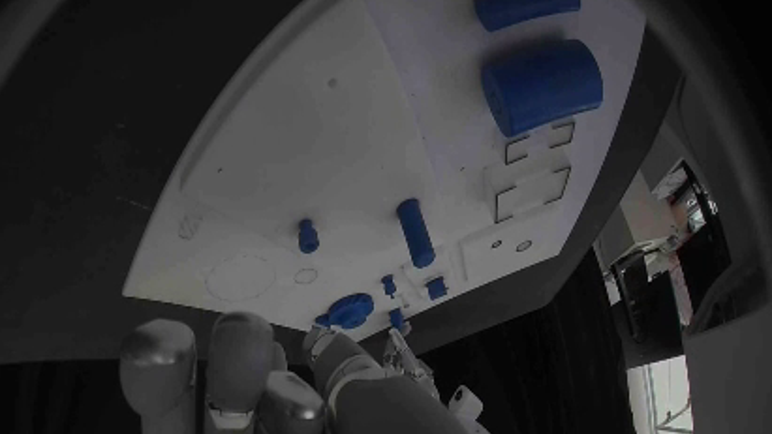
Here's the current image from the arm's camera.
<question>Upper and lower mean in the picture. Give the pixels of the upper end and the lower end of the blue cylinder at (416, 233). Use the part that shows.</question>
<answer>(405, 201) and (426, 266)</answer>
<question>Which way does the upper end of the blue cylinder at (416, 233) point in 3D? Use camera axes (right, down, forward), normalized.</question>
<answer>x=-0.29, y=-0.81, z=0.50</answer>
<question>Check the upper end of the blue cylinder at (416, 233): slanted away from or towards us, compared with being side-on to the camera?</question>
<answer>away</answer>
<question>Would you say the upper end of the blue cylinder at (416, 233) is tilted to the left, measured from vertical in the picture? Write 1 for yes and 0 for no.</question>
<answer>1</answer>
